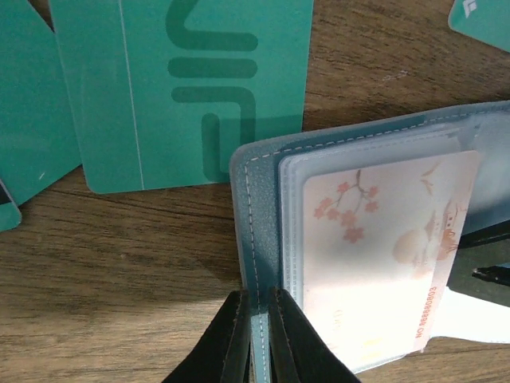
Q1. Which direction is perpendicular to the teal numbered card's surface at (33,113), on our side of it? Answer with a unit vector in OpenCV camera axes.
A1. [0.28, 0.40, -0.87]

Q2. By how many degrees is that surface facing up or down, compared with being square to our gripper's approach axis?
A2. 1° down

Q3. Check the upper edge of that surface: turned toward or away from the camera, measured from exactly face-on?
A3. toward the camera

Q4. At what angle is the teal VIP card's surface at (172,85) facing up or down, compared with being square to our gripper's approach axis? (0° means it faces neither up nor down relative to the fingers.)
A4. 1° down

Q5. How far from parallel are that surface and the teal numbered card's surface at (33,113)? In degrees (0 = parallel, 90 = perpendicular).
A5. 0°

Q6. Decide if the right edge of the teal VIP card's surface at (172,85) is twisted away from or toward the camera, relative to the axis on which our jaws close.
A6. away from the camera

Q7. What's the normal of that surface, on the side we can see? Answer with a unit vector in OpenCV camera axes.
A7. [0.28, 0.40, -0.87]

